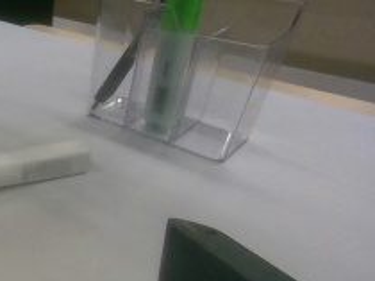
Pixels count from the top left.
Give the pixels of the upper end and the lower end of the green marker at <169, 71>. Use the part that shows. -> <183, 0> and <155, 135>
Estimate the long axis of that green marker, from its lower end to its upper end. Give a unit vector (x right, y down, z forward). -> x=0.19, y=-0.88, z=-0.44
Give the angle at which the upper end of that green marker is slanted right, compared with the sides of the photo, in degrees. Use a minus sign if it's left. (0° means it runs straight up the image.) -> 12
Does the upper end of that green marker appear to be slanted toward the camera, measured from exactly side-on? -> yes
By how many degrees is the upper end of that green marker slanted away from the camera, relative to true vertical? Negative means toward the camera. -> 0
